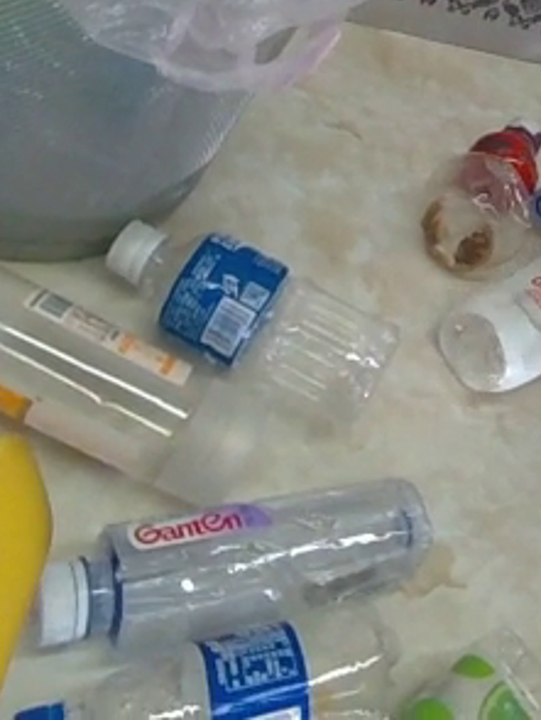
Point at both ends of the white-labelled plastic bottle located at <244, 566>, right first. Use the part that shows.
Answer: <431, 523> and <34, 615>
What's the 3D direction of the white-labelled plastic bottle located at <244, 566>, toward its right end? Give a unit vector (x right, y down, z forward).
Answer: (0.92, -0.07, 0.39)
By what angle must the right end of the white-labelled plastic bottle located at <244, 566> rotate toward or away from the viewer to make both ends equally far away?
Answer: turn it toward the viewer by 21°
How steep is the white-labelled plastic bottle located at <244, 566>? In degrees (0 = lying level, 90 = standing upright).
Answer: 0°
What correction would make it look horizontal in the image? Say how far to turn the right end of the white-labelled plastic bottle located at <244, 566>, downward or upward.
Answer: turn it downward by 13°
